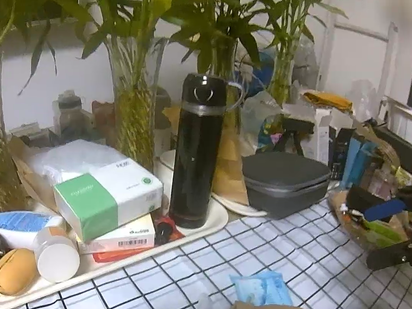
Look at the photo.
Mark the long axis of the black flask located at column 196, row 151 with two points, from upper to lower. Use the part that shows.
column 207, row 75 and column 185, row 227
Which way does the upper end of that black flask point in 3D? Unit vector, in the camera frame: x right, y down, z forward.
(0.16, -0.92, -0.36)
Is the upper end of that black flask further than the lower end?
No.
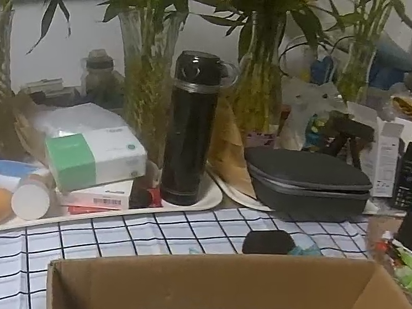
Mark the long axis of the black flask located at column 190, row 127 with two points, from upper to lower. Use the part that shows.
column 203, row 52 and column 176, row 204
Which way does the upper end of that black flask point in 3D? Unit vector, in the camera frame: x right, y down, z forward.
(0.20, -0.90, -0.40)
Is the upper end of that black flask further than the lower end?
No.
